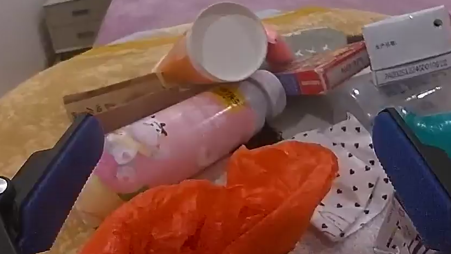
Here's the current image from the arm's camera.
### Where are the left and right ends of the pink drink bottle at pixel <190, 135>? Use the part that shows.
<97, 178> and <282, 87>

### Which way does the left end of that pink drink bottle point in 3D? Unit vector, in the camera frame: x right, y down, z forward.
(-0.76, 0.42, -0.50)

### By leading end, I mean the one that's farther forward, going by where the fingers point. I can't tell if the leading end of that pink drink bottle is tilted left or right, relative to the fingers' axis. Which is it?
Right.

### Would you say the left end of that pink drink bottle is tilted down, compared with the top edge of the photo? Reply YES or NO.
YES

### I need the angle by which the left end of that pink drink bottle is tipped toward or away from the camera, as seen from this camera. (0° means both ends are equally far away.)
26° toward the camera.

